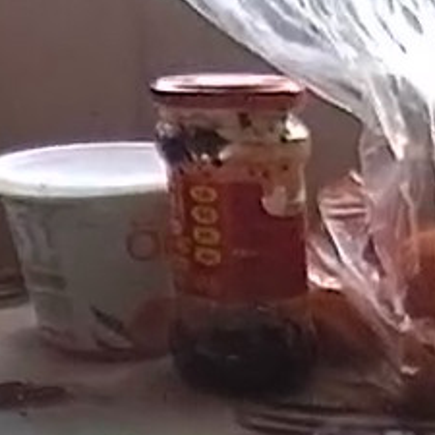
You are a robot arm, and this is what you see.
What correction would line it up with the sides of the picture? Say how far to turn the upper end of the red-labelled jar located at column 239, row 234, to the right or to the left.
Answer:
turn it 2° to the right
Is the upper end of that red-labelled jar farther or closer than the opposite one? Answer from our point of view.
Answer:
closer
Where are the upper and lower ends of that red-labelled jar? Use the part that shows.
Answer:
column 230, row 73 and column 242, row 395
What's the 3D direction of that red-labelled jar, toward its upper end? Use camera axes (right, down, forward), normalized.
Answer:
x=-0.01, y=-0.98, z=-0.21
